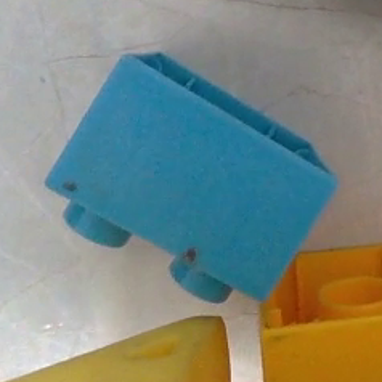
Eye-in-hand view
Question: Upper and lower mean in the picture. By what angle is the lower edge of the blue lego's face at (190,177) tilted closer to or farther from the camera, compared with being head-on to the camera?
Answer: 11° farther

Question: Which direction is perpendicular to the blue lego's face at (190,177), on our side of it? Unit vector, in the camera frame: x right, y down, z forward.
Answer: x=-0.06, y=0.22, z=-0.97

